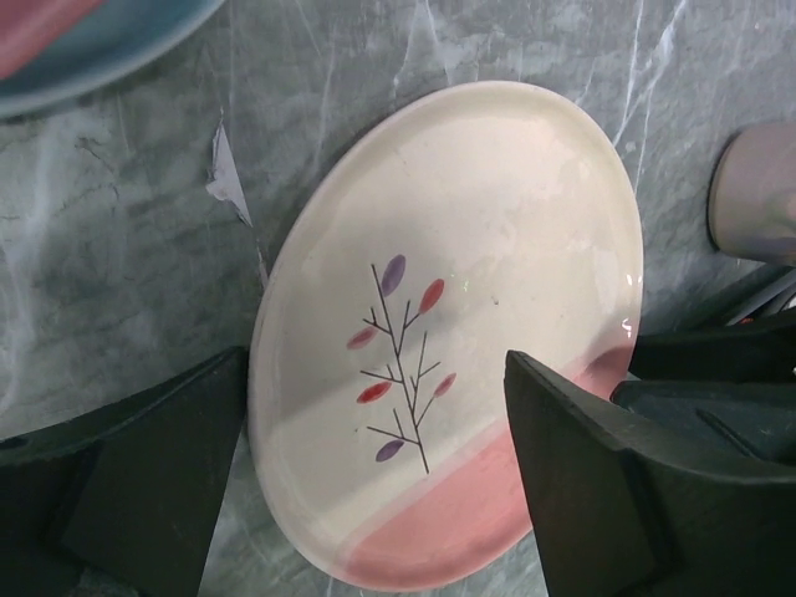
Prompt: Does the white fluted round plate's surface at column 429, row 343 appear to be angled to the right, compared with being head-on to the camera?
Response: Yes

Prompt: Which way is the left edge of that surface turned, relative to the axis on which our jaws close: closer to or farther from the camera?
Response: Closer

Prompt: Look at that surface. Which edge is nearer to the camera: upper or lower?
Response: Upper

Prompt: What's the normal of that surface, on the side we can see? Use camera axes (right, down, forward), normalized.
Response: (0.55, 0.22, -0.81)

